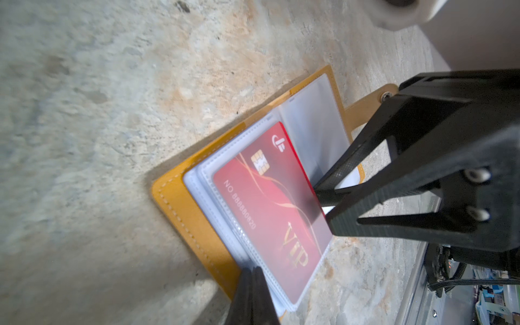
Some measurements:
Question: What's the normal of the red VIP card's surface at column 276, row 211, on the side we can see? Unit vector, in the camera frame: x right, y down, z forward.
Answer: (0.61, -0.12, -0.79)

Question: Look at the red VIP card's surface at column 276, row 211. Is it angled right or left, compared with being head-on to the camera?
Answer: right

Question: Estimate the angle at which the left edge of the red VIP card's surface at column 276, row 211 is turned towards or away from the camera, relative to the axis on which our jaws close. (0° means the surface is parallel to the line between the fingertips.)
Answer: towards the camera by 34°

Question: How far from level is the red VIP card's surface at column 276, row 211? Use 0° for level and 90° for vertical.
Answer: 1°

